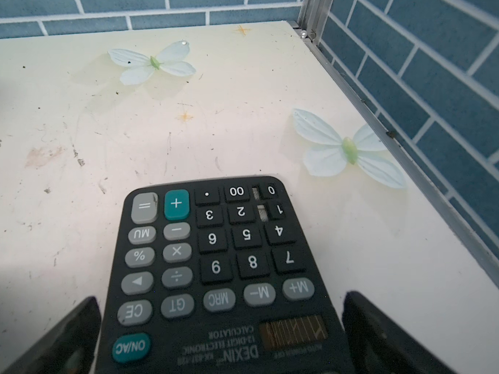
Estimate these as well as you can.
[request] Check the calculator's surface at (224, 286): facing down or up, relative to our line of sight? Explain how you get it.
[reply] Normal (right, down, forward): (0.08, -0.67, -0.74)
Result: Up.
